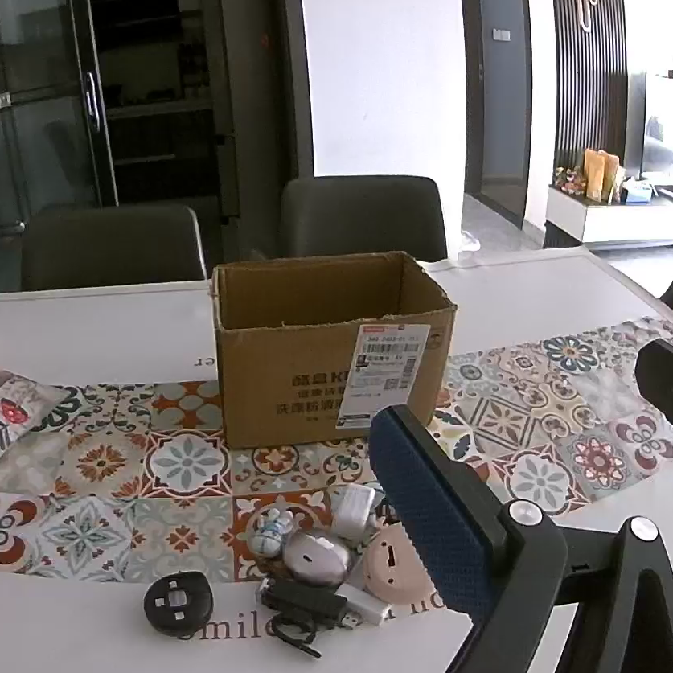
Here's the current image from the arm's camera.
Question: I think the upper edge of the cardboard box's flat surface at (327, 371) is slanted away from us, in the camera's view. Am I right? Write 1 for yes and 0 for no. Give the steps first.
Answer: Normal (right, down, forward): x=0.19, y=0.54, z=-0.82
Result: 0

